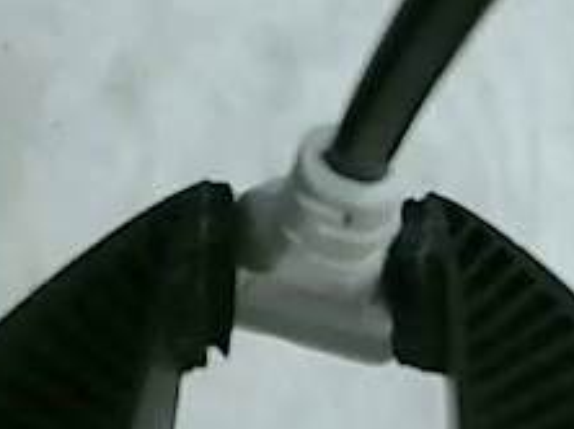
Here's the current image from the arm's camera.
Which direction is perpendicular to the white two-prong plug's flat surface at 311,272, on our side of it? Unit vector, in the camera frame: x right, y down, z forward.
x=-0.23, y=0.60, z=-0.77
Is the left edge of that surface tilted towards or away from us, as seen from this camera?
away
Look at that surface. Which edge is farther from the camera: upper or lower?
lower
